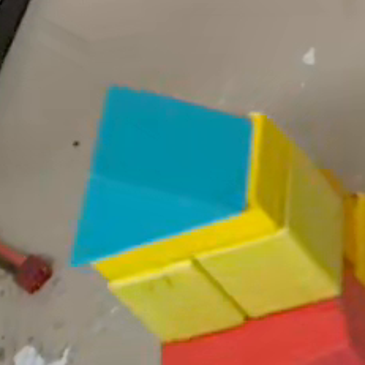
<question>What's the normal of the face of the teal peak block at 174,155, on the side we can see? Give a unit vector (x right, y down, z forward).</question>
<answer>(0.05, -0.49, -0.87)</answer>
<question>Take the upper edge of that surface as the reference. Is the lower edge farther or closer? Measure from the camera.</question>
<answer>Closer</answer>
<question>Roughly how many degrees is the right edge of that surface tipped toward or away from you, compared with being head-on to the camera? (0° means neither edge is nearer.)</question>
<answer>3° away</answer>
